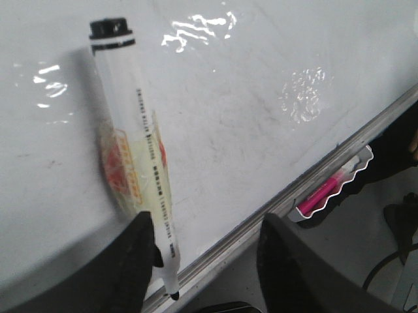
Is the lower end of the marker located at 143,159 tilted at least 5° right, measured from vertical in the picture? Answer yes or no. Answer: yes
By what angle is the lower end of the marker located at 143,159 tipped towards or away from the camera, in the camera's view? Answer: away by 29°
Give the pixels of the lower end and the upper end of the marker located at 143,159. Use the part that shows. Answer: 179,298 and 106,19
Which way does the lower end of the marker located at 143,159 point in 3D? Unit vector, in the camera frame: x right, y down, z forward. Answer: [0.15, 0.89, 0.44]
